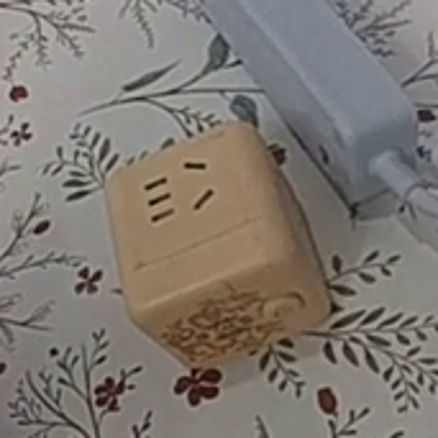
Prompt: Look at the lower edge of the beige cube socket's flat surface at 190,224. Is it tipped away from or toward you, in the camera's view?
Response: Toward me.

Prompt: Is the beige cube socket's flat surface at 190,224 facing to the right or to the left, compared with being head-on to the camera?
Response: To the left.

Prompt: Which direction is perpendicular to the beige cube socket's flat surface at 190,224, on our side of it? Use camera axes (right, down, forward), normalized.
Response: x=-0.36, y=-0.46, z=-0.81

